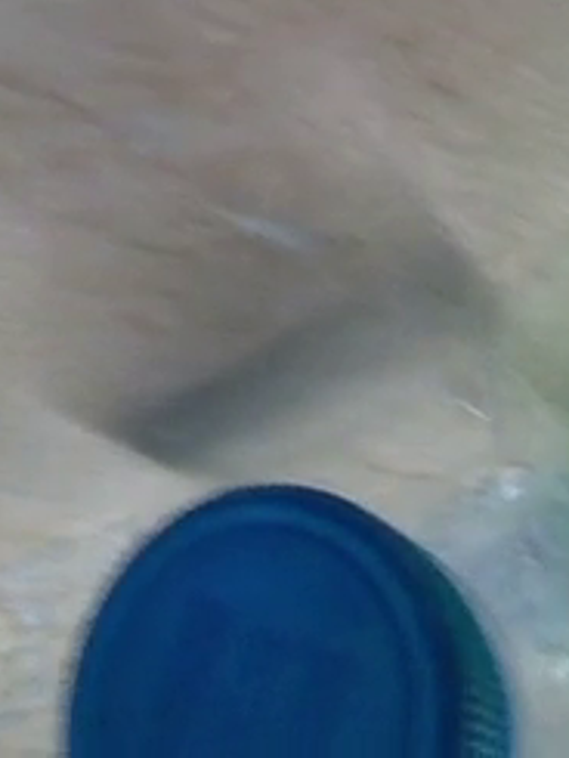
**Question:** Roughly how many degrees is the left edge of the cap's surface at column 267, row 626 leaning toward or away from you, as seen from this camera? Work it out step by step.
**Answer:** Normal (right, down, forward): x=-0.18, y=-0.19, z=-0.97
Result: Away from me by 11 deg.

